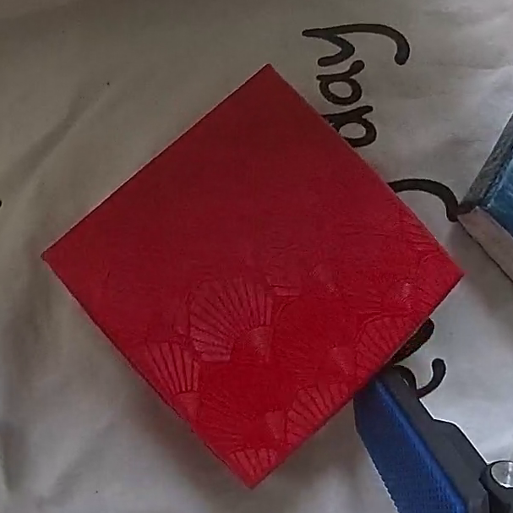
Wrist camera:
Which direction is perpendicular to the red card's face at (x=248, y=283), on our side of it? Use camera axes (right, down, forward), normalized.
x=0.09, y=-0.18, z=-0.98
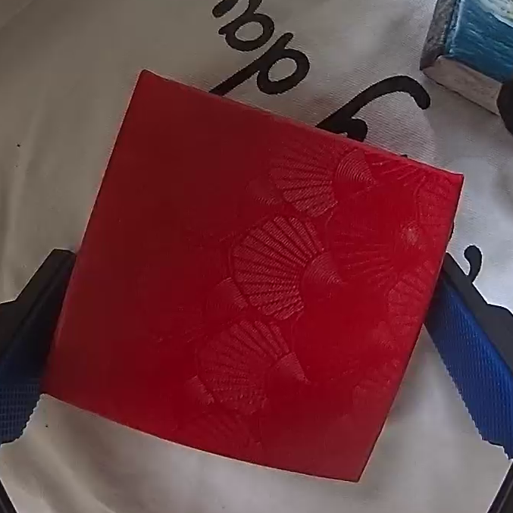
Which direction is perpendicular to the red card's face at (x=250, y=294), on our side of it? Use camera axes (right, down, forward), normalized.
x=0.06, y=0.10, z=-0.99
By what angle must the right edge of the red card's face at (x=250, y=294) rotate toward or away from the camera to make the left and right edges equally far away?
Turn it toward the camera by 3°.
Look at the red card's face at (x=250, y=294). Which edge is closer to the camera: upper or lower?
The upper edge.
